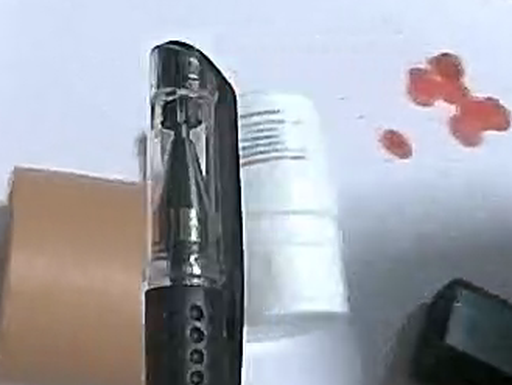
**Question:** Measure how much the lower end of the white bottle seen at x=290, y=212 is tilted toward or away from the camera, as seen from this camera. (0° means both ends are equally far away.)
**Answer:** 13 degrees toward.

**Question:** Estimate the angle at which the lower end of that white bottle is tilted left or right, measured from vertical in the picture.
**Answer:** 6 degrees right.

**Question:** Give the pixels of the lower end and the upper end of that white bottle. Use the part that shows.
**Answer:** x=301, y=334 and x=278, y=91

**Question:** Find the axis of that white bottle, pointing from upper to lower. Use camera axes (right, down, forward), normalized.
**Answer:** [0.09, 0.97, -0.25]

